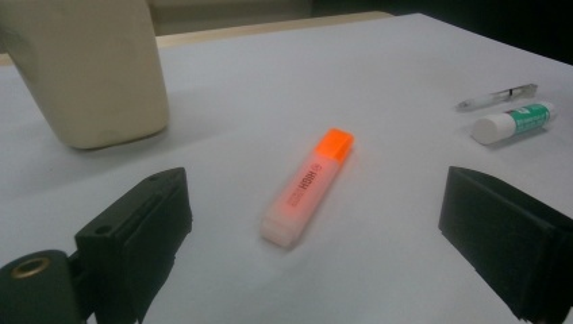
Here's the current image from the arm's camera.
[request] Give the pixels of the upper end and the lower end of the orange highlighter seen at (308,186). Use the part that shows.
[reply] (345,131) and (271,242)
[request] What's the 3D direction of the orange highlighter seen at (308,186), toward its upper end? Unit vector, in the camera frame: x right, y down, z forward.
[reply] [0.47, -0.57, 0.68]
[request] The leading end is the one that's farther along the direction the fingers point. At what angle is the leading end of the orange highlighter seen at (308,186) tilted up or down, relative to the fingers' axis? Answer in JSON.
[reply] {"direction": "up", "degrees": 23}
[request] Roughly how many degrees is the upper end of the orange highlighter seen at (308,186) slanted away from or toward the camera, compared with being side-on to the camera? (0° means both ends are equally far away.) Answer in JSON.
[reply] {"direction": "away", "degrees": 44}
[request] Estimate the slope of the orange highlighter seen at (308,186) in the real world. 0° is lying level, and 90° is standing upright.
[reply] 0°
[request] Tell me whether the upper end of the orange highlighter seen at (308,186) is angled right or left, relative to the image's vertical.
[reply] right
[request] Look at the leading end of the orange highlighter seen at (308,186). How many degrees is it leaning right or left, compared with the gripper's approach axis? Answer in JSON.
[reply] {"direction": "right", "degrees": 30}
